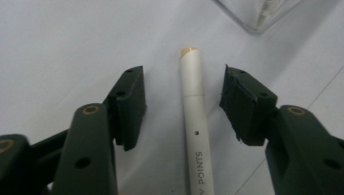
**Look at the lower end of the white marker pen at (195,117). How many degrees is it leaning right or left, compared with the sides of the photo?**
5° right

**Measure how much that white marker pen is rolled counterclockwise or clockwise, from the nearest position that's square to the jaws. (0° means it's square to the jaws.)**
5° counterclockwise

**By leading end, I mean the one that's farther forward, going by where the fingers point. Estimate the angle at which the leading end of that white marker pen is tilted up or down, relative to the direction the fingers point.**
63° up

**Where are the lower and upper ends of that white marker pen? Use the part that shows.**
(202,194) and (188,47)

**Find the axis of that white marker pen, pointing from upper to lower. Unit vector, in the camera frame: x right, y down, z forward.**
x=0.07, y=0.98, z=-0.16

